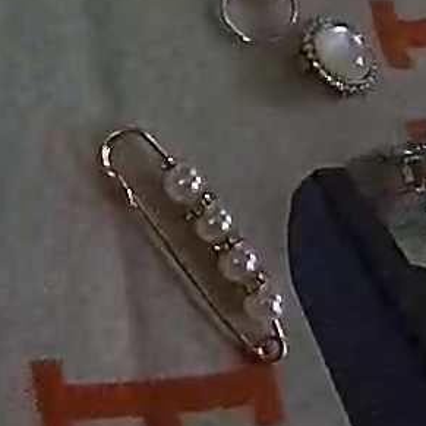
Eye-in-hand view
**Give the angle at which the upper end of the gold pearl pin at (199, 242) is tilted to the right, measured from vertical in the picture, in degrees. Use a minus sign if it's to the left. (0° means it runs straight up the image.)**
-37

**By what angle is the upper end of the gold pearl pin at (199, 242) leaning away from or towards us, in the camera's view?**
towards by 2°

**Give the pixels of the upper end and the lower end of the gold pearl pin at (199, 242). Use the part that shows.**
(114, 128) and (284, 355)

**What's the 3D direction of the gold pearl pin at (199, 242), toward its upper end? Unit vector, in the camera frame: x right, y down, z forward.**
[-0.60, -0.80, -0.02]

